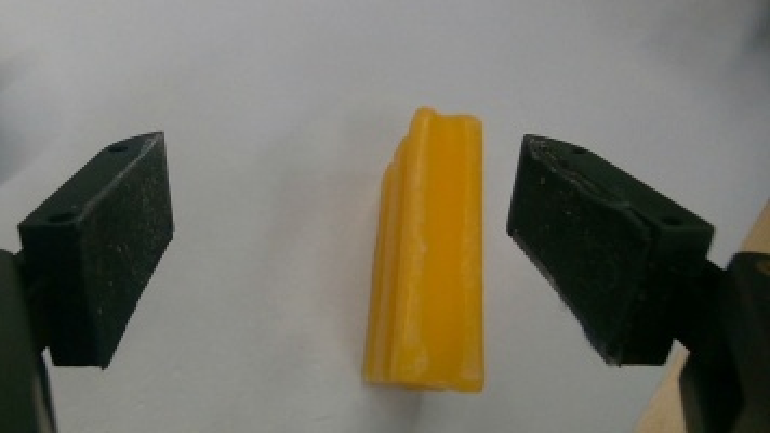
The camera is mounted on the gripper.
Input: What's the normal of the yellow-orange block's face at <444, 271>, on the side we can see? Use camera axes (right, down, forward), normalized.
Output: (0.18, -0.35, -0.92)
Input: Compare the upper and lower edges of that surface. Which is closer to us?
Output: lower
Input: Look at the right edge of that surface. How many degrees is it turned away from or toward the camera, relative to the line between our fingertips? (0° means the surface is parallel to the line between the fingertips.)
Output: away by 2°
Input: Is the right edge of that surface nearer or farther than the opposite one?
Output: farther
